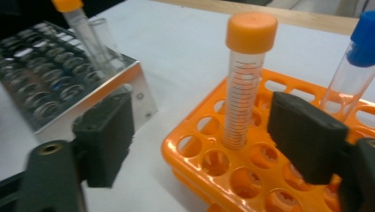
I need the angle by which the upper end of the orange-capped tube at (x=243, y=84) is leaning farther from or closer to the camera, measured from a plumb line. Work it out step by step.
Ends: upper (x=255, y=12); lower (x=232, y=149)
Axis, lower to upper (right, down, forward): (-0.07, -0.70, -0.71)
Up: (-0.16, -0.66, -0.73)
Result: Farther from the camera by 4 degrees

